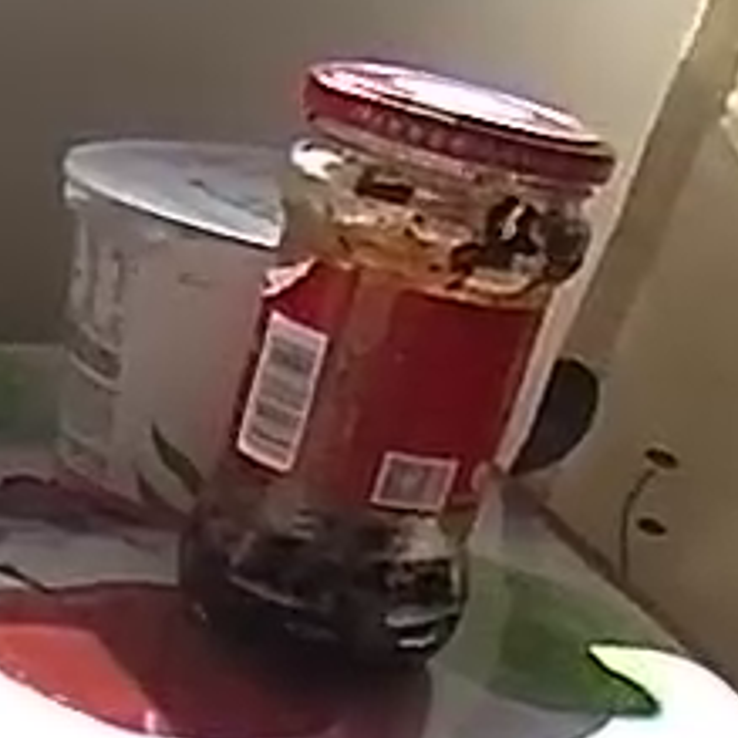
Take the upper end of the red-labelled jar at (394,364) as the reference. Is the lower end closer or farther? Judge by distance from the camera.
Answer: farther
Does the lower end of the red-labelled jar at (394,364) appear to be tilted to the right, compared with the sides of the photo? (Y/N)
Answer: N
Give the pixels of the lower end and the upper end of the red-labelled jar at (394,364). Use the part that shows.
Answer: (311,648) and (479,85)
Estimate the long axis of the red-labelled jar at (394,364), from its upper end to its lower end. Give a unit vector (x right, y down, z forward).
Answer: x=-0.25, y=0.94, z=0.24
